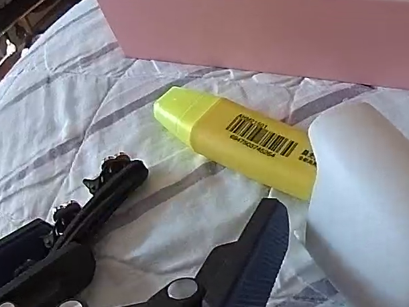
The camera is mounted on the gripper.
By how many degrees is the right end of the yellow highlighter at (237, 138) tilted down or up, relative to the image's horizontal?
25° down.
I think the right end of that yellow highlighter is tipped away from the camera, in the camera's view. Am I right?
No.
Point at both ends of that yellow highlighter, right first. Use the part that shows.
(319, 175) and (157, 98)
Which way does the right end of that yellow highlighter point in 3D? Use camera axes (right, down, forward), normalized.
(0.74, 0.37, -0.57)
